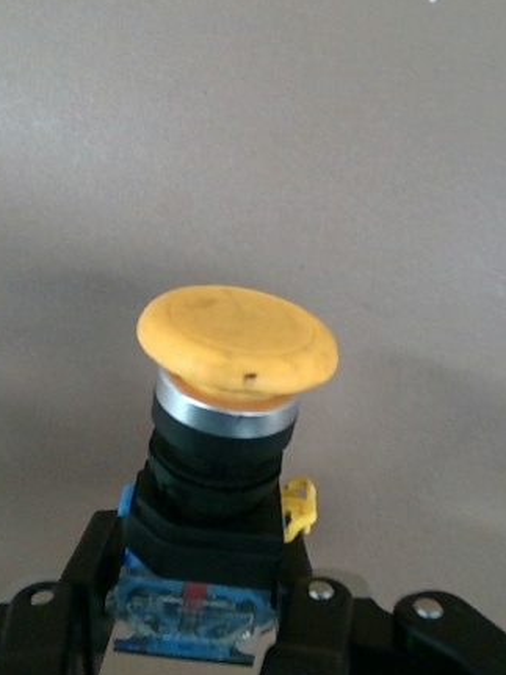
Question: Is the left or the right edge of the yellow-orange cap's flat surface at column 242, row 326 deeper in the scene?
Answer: The right edge.

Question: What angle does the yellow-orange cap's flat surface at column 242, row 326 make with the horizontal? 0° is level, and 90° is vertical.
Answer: 67°.

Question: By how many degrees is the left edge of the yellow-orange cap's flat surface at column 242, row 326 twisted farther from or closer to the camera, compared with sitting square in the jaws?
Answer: Closer to the camera by 8°.

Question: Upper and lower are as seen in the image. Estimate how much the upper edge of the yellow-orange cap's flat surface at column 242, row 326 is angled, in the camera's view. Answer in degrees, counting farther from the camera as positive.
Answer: 61

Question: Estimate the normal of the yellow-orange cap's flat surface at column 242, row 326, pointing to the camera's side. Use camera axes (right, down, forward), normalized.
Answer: [0.14, -0.86, -0.50]

